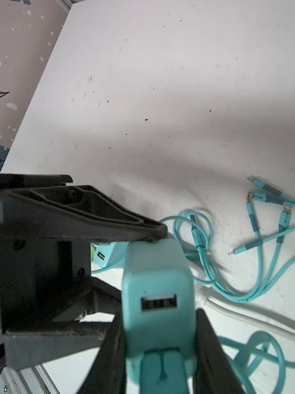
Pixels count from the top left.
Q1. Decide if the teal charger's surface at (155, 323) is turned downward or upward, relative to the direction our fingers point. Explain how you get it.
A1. Normal (right, down, forward): (0.03, 0.04, -1.00)
Fingers: (0.04, -0.47, 0.88)
Result: Up.

